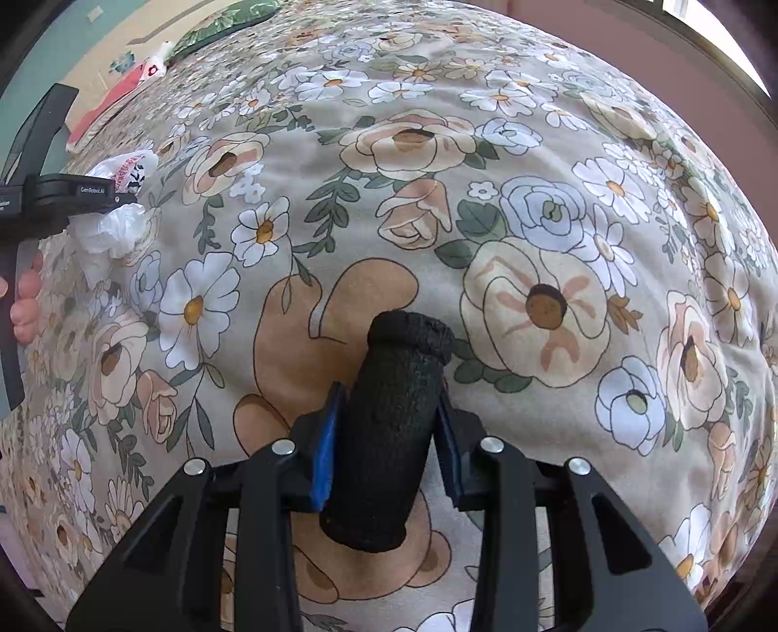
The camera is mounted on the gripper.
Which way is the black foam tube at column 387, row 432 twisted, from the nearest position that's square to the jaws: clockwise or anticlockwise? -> clockwise
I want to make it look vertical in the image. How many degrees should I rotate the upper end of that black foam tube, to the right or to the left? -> turn it 12 degrees left
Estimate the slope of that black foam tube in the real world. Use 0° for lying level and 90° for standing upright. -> 0 degrees
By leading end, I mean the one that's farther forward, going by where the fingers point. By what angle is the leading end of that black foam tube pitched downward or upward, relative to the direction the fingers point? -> 55 degrees up
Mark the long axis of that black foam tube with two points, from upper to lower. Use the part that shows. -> column 410, row 312 and column 360, row 550
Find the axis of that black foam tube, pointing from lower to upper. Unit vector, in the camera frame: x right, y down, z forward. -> (0.19, -0.92, 0.34)
